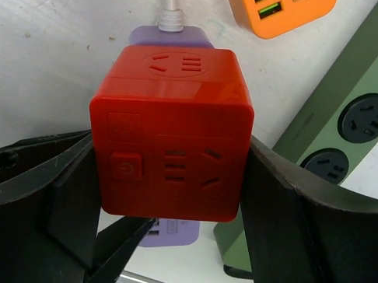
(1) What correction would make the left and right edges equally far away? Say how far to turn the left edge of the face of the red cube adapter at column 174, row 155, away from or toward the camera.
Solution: turn it toward the camera by 4°
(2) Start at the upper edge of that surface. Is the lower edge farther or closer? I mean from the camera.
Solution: farther
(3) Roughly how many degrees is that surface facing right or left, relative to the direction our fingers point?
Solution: left by 3°
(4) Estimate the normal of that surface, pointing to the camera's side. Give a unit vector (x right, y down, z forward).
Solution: [-0.01, 0.55, -0.83]
